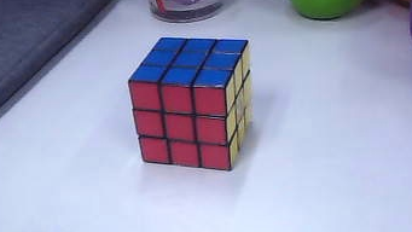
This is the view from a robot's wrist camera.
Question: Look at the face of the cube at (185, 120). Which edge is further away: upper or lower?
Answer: The lower edge

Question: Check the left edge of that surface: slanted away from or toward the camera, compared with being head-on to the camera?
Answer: Away from the camera

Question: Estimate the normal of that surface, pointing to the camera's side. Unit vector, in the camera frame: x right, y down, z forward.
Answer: [-0.28, 0.52, -0.81]

